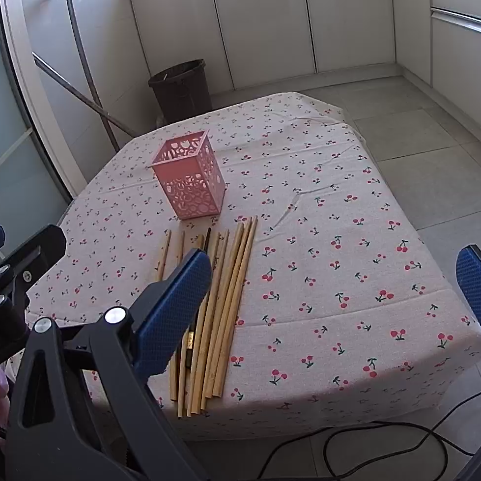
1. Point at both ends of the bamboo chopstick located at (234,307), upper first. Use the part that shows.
(255,216) and (217,397)
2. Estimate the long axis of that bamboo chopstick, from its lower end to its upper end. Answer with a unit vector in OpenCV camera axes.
x=0.22, y=-0.75, z=0.62
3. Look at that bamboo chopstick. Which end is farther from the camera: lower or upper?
upper
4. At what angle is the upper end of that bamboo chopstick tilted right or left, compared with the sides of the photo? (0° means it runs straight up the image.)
right by 12°
